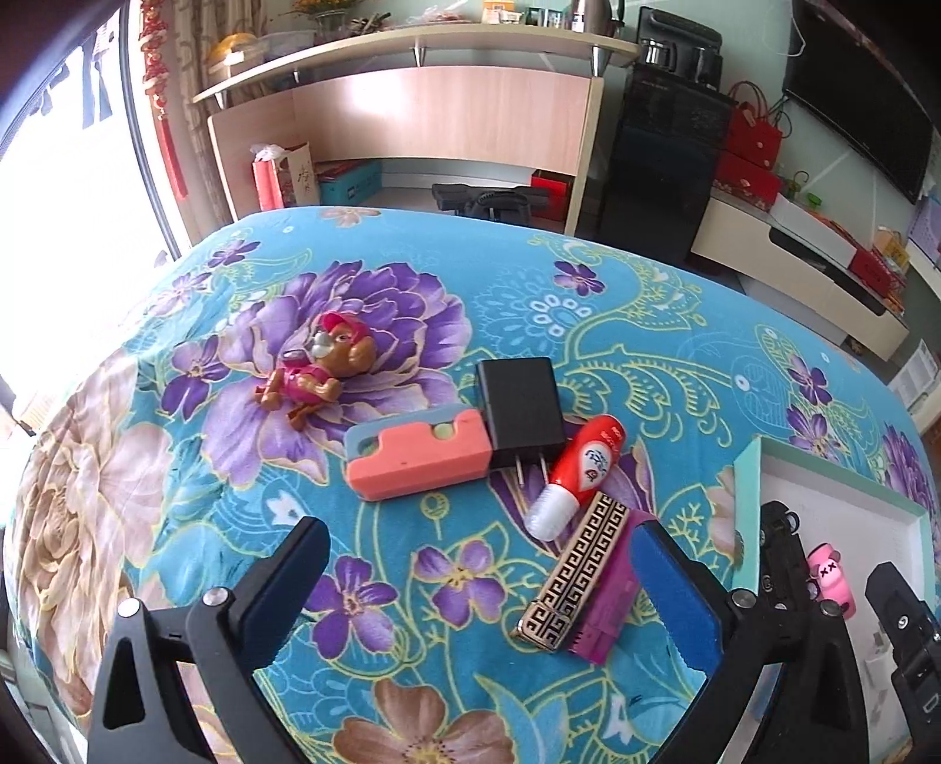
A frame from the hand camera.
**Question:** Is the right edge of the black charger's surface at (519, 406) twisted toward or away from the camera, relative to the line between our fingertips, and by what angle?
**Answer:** away by 2 deg

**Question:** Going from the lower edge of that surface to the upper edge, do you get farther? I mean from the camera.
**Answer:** yes

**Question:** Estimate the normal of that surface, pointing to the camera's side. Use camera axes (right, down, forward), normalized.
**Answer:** (0.03, -0.51, -0.86)

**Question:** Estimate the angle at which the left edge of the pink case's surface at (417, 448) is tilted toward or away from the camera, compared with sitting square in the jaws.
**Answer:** toward by 1 deg

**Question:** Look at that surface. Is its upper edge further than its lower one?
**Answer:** yes

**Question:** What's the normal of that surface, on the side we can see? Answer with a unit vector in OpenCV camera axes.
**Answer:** (0.01, -0.68, -0.74)

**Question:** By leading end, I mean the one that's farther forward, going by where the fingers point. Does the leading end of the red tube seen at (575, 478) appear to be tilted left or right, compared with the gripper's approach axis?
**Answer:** right

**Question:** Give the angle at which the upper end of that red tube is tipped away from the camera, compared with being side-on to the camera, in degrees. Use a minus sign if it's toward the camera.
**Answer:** 25

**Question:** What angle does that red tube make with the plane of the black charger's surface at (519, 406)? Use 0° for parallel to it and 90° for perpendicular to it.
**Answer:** 1 deg

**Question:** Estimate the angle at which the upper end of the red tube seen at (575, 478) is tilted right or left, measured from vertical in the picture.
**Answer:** right by 31 deg

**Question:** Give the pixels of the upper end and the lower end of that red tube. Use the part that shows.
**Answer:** (611, 415) and (537, 539)

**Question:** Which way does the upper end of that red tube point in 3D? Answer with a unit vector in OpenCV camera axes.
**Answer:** (0.59, -0.67, 0.45)

